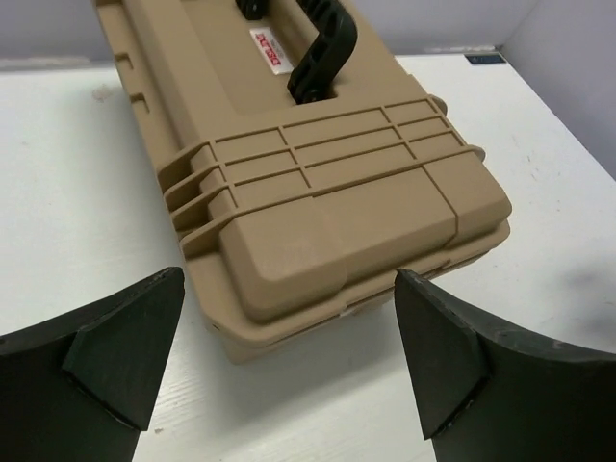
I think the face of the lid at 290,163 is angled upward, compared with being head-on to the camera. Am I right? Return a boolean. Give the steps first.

Normal (right, down, forward): x=0.21, y=-0.48, z=-0.85
Result: True

